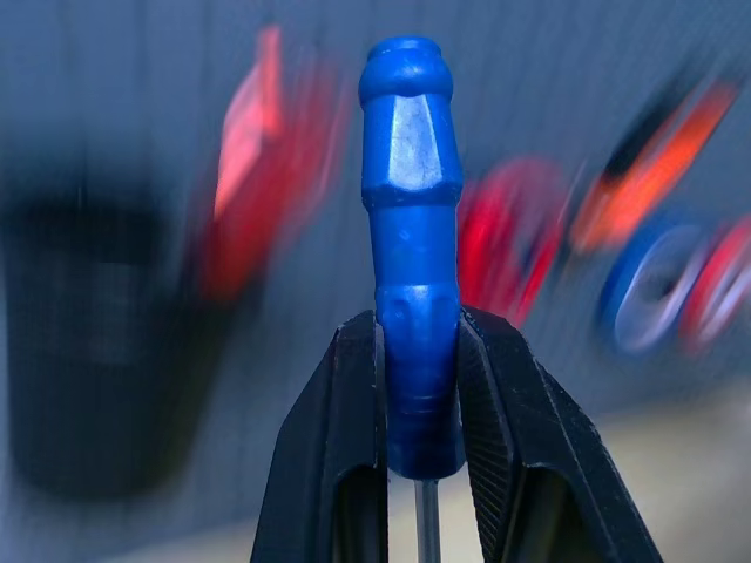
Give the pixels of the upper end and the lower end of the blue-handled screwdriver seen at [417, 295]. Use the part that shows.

[402, 37] and [431, 561]

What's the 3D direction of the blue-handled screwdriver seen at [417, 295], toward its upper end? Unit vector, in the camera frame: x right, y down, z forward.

(-0.06, -1.00, -0.04)

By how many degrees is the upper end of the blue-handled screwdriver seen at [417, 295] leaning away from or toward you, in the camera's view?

5° toward me

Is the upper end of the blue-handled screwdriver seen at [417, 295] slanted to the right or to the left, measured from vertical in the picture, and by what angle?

3° to the left

